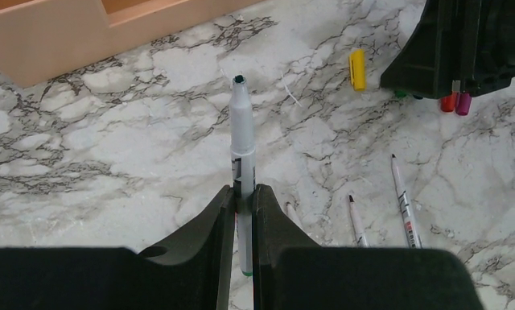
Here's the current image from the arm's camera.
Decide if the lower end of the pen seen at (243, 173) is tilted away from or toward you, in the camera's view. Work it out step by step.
Ends: lower (246, 275); upper (240, 75)
Axis, upper to lower (right, down, forward): (0.00, 0.83, 0.55)
Result: Away

